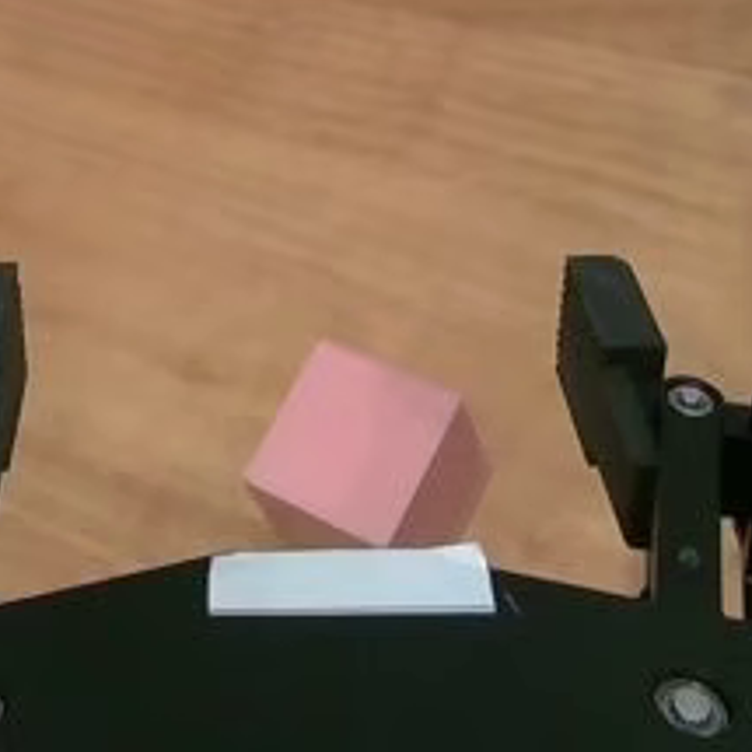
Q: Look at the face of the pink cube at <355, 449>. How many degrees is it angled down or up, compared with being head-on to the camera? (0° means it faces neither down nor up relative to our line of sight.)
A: Up by 26 deg.
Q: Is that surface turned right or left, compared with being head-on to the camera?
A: Left.
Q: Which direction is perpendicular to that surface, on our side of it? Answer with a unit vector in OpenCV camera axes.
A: (-0.21, -0.46, -0.86)
